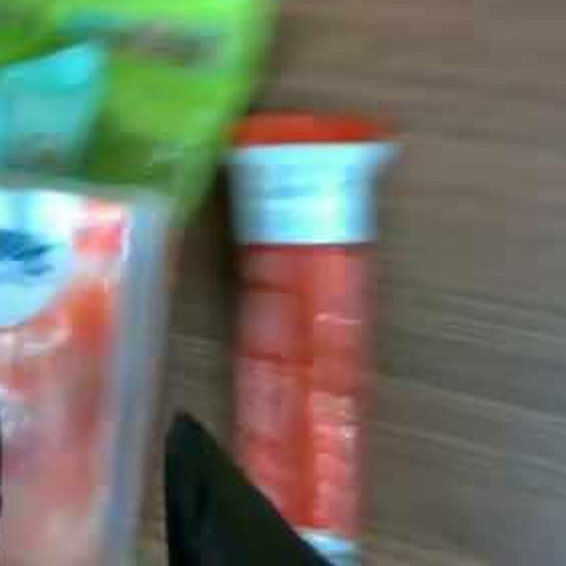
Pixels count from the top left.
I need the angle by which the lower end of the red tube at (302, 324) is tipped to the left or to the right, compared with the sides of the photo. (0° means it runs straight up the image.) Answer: to the left by 1 degree
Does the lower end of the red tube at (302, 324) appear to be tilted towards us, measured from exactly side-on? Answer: no
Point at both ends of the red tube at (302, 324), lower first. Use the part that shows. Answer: (296, 555) and (307, 114)
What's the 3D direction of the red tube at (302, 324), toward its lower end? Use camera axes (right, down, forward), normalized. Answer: (-0.03, 0.94, 0.35)
